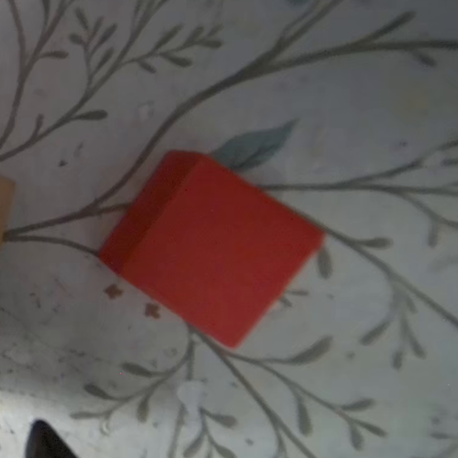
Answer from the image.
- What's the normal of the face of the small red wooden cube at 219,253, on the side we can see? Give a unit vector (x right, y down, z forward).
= (0.48, 0.21, -0.85)
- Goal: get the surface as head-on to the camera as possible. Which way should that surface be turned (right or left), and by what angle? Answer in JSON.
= {"turn": "left", "degrees": 29}
